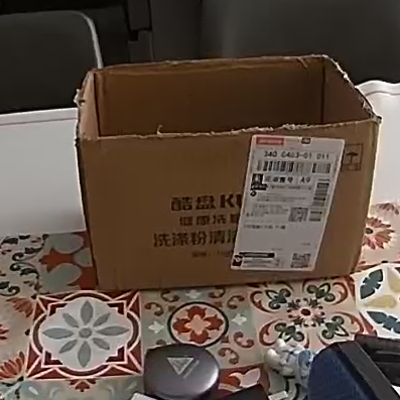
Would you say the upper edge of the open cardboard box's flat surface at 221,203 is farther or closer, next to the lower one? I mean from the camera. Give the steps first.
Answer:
Normal (right, down, forward): x=0.07, y=0.55, z=-0.83
Result: Closer.
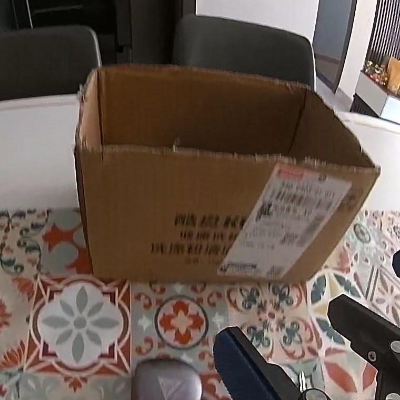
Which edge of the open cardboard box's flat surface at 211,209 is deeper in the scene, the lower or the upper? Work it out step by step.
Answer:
Normal (right, down, forward): x=0.13, y=0.70, z=-0.70
Result: The lower edge.
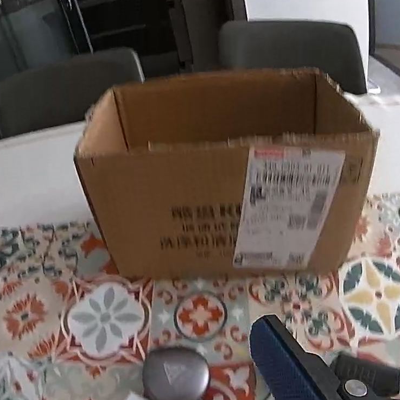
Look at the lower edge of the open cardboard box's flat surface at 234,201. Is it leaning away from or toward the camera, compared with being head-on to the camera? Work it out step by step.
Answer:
Normal (right, down, forward): x=-0.01, y=0.65, z=-0.76
Result: Away from the camera.
